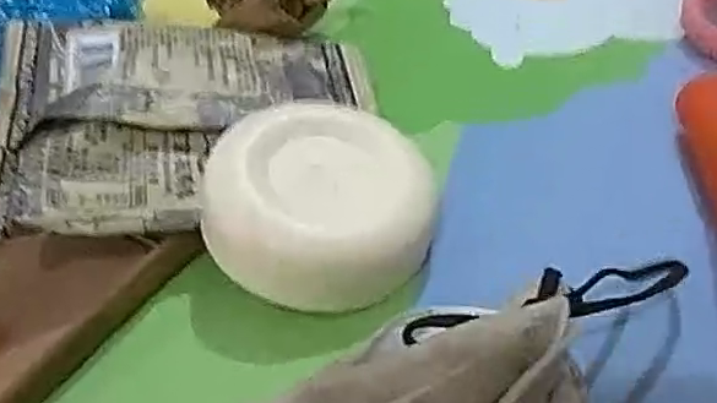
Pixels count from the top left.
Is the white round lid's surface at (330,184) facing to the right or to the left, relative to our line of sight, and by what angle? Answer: 3 degrees right.
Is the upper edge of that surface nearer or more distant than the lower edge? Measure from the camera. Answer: More distant.
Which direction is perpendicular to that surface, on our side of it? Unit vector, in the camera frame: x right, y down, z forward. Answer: [0.06, -0.64, -0.77]
